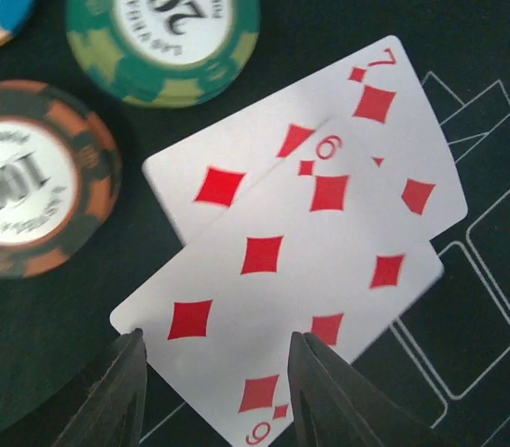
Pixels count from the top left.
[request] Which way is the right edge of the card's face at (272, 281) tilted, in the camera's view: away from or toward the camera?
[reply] Away
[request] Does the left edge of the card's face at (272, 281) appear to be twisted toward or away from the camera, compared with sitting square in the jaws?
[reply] Toward
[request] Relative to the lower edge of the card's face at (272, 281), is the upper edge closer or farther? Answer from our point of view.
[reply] Closer
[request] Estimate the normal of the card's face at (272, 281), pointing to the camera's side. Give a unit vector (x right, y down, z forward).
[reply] [0.33, 0.08, -0.94]
